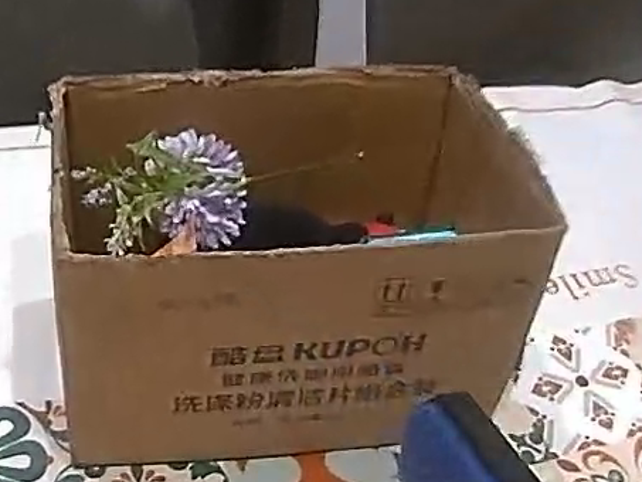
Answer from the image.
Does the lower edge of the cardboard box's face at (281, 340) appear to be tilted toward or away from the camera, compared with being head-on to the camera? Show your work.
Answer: Normal (right, down, forward): x=0.21, y=0.65, z=-0.73
Result: Away from the camera
